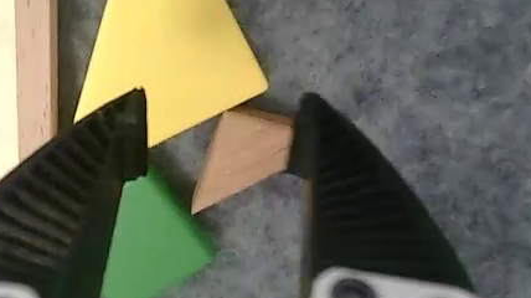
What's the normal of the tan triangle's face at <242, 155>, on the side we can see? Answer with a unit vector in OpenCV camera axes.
[0.10, 0.44, -0.89]
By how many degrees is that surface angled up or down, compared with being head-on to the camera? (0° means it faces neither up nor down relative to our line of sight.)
down by 27 deg
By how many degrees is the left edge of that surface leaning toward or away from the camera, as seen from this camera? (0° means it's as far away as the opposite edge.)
toward by 4 deg
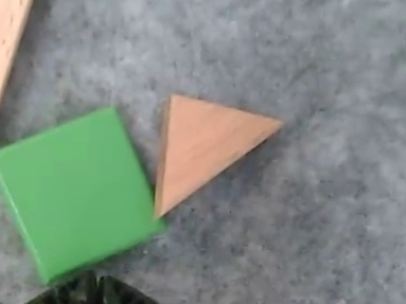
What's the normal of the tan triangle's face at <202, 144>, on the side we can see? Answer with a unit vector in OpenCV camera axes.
[0.34, -0.14, -0.93]
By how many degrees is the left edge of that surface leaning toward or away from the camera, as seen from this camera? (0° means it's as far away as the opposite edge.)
toward by 20 deg
